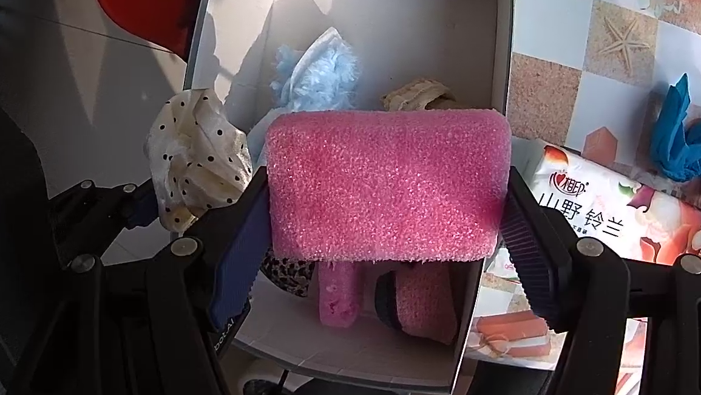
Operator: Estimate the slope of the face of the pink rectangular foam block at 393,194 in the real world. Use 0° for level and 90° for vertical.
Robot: 13 degrees
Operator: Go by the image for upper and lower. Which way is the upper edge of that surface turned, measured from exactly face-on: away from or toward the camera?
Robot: toward
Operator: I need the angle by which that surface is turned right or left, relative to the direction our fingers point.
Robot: left by 1 degree
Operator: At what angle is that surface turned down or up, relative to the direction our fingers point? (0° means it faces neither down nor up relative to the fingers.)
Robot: up by 14 degrees
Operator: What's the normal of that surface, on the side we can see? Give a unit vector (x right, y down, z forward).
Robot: (-0.11, 0.33, -0.94)
